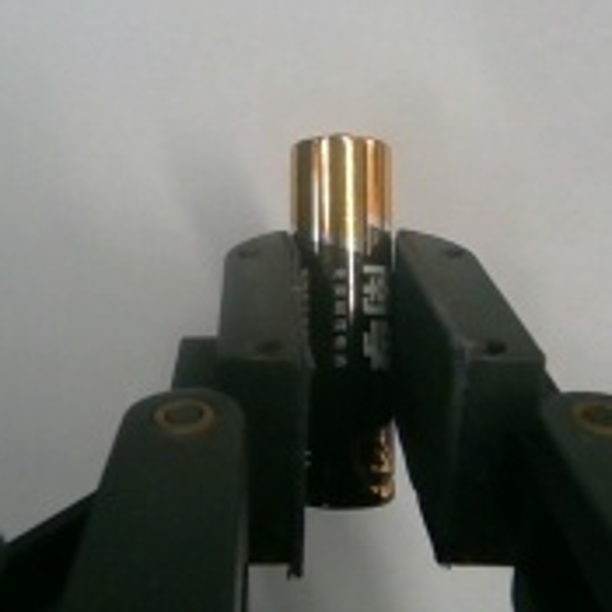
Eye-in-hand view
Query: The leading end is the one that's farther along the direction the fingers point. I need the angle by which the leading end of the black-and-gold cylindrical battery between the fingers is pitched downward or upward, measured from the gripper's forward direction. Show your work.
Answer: Ends: upper x=341, y=134; lower x=357, y=505
Axis, lower to upper (right, down, forward): x=-0.03, y=-0.99, z=0.13
Fingers: x=-0.05, y=-0.36, z=0.93
Result: upward by 62°
